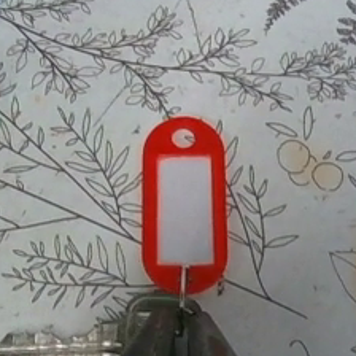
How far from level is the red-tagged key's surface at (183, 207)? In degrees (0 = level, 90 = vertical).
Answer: 0 degrees
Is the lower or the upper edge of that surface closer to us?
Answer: the lower edge
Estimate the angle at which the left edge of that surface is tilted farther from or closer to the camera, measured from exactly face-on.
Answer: 1 degree farther from the camera
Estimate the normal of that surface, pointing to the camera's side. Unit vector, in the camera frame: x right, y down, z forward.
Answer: (-0.03, -0.35, -0.93)
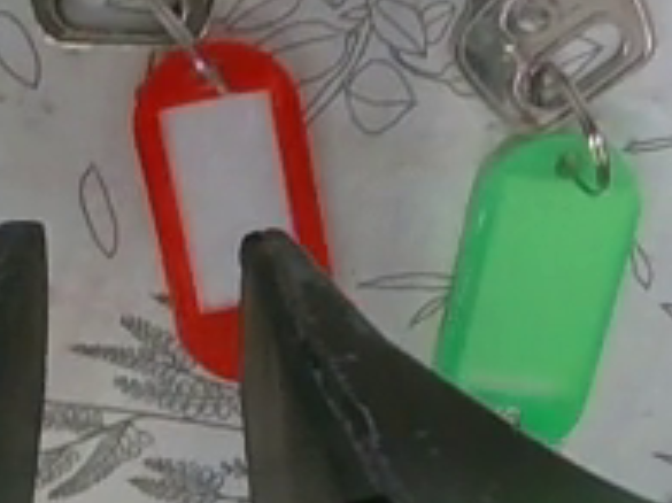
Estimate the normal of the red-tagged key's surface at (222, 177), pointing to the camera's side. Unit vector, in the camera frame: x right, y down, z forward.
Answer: (0.15, 0.36, -0.92)
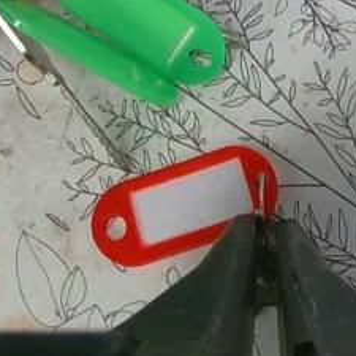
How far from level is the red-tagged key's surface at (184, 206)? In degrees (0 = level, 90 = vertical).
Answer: 2 degrees
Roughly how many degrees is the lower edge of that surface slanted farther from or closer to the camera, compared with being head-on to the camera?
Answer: 4 degrees closer to the camera
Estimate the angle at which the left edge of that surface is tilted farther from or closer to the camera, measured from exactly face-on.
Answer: 12 degrees farther from the camera
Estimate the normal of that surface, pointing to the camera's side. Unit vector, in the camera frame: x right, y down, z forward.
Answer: (-0.22, -0.11, -0.97)
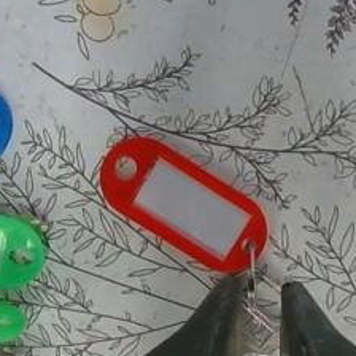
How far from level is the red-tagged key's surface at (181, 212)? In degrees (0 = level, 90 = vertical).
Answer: 3 degrees
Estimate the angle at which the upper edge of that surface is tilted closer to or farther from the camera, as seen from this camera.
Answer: 4 degrees closer to the camera
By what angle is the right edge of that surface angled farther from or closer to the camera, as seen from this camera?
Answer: 4 degrees closer to the camera
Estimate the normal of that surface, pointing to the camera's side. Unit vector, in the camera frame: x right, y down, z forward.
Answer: (-0.07, 0.01, -1.00)
